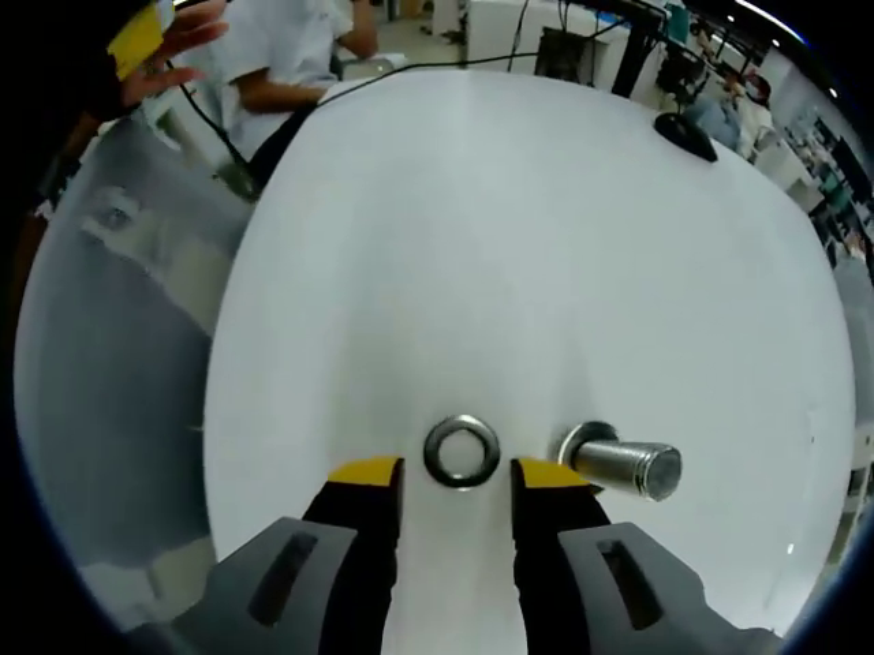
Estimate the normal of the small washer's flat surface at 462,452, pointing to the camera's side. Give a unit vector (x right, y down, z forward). [-0.04, -0.33, -0.94]
